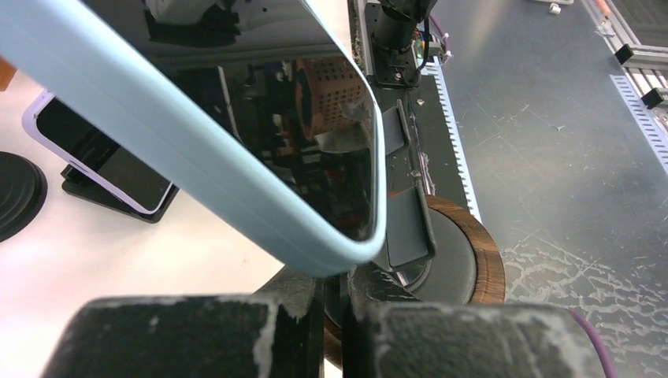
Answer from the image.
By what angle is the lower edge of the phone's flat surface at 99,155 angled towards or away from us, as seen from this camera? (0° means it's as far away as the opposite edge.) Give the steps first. Normal (right, down, forward): x=0.96, y=0.14, z=-0.24
Result: away by 7°
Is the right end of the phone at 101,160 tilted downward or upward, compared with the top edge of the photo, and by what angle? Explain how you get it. Ends: right 161,204; left 25,105
Result: down by 36°
